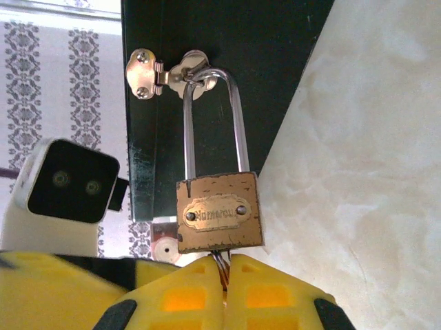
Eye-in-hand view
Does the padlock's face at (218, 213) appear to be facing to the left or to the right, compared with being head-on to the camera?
left

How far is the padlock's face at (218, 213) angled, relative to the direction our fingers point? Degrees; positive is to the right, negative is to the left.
-14

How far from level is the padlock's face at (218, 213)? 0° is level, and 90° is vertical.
62 deg

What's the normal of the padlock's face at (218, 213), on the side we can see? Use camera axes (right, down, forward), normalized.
[-0.19, -0.22, -0.96]

